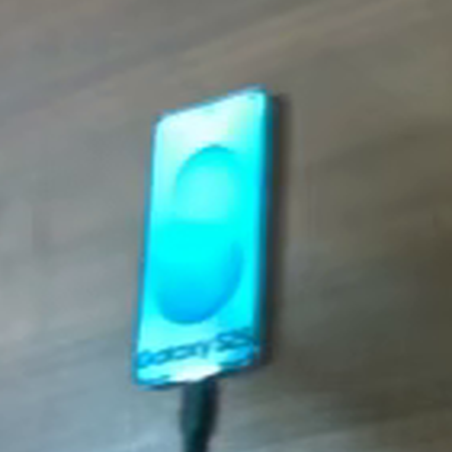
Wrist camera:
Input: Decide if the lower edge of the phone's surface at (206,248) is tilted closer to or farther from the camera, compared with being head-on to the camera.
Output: closer to the camera
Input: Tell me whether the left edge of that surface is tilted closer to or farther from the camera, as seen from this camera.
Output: farther from the camera
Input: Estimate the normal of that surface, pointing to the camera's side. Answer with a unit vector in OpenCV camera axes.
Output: (-0.60, -0.39, -0.69)
